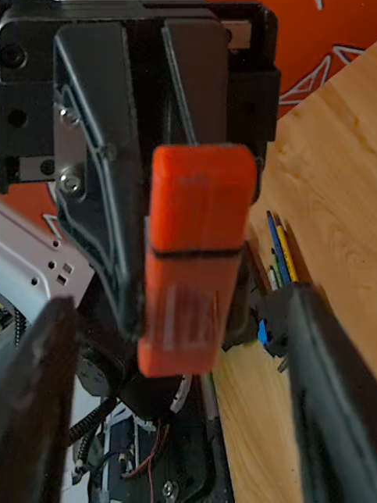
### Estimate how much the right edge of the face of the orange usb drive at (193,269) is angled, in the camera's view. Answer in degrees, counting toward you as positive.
-12

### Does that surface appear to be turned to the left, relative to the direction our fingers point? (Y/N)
N

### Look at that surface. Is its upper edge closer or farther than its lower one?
Closer.

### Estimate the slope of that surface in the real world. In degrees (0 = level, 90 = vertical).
86°.

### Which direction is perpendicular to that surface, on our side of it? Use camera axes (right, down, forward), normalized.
(0.15, 0.66, -0.74)

